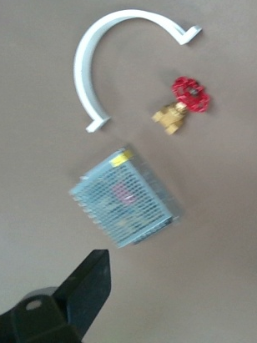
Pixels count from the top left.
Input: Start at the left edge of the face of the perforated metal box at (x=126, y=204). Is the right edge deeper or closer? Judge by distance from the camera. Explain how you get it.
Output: Normal (right, down, forward): [-0.42, 0.33, -0.85]
Result: Closer
